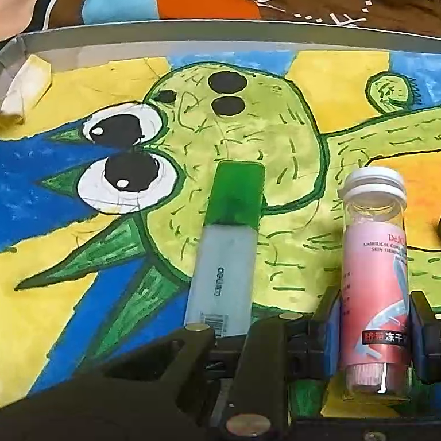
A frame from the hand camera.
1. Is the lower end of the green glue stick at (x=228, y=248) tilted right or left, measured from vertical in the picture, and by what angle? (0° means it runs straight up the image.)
left by 8 deg
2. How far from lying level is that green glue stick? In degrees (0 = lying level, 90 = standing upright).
3 deg
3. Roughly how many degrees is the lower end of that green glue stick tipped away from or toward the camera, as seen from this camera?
toward by 40 deg
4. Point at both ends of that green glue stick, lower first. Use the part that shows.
(x=219, y=337) and (x=242, y=160)
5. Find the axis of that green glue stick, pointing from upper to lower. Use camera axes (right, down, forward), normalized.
(-0.13, 0.74, -0.66)
